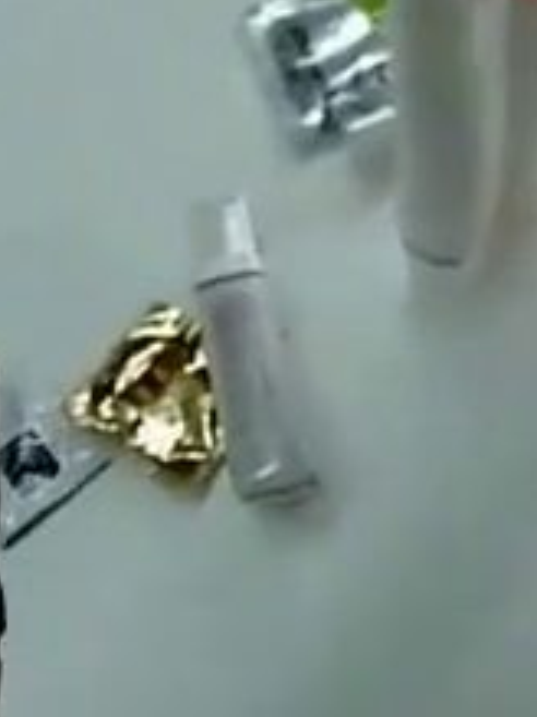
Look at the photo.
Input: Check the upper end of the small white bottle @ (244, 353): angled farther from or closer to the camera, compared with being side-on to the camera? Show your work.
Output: Ends: upper (217, 201); lower (276, 503)
Axis, lower to upper (right, down, forward): [-0.17, -0.87, 0.45]
Result: farther from the camera
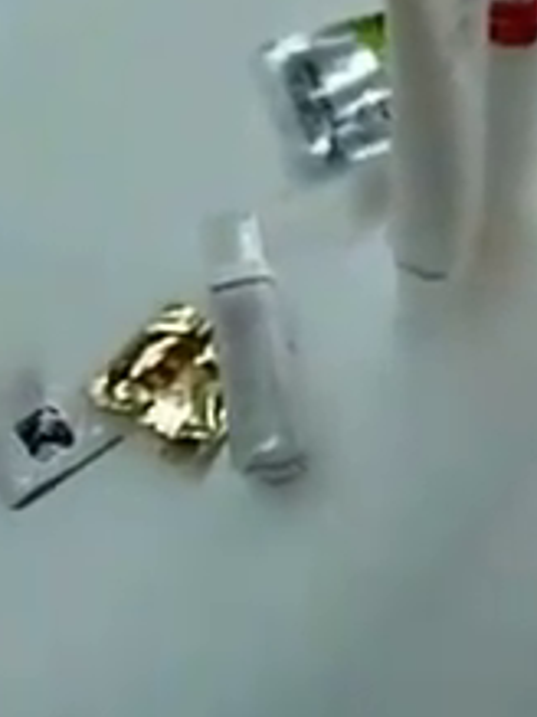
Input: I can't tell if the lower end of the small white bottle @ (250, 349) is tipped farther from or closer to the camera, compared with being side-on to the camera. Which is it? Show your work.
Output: Ends: lower (273, 481); upper (231, 215)
Axis, upper to lower (right, down, forward): [0.14, 0.87, -0.48]
Result: closer to the camera
